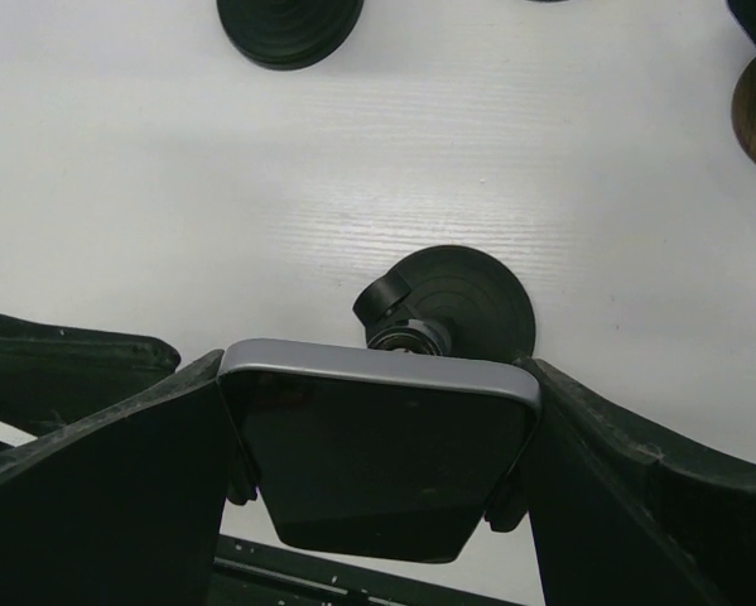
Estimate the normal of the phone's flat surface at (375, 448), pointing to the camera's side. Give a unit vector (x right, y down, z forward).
(-0.11, 0.66, -0.74)

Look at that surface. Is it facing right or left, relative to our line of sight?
left

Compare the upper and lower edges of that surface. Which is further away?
lower

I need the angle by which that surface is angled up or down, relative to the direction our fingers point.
9° up

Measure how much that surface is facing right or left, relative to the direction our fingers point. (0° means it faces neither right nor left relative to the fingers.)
6° left

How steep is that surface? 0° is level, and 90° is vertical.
42°

